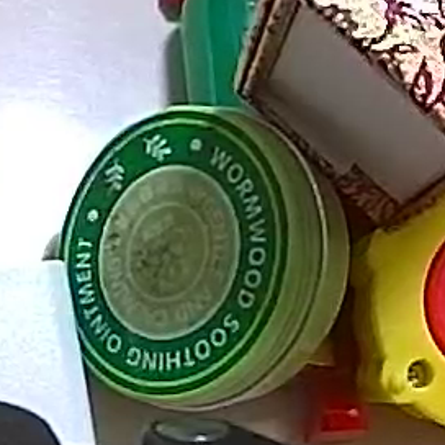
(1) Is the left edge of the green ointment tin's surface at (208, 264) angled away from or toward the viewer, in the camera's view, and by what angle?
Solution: toward by 7°
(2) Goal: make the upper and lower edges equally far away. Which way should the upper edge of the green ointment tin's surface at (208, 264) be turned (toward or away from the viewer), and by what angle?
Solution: turn it away from the viewer by 5°
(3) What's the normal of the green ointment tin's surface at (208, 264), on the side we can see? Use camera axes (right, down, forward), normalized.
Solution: x=0.13, y=0.05, z=-0.99
